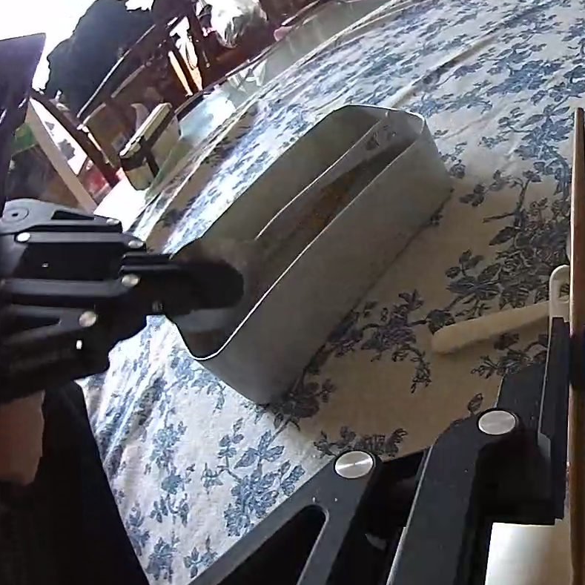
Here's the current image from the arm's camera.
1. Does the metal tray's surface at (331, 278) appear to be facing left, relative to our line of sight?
No.
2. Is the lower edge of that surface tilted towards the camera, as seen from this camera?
No.
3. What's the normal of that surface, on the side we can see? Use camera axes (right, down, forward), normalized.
(0.46, 0.37, -0.81)
